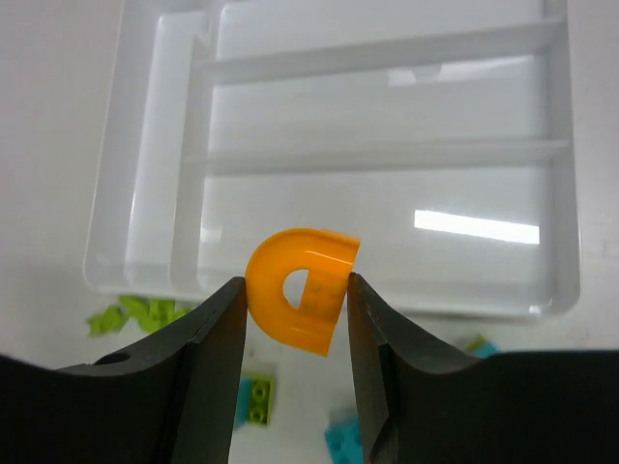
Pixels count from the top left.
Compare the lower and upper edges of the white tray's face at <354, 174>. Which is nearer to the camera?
the lower edge
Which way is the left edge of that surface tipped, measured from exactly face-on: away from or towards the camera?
away from the camera
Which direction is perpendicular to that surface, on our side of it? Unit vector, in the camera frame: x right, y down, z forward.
[-0.28, -0.14, -0.95]
